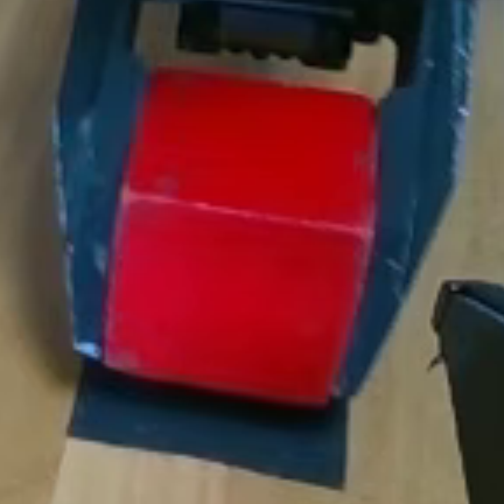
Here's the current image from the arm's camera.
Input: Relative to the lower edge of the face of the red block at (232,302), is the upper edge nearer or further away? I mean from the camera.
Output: Nearer
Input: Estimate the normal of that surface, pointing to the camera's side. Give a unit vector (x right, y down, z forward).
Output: [-0.10, 0.51, -0.85]
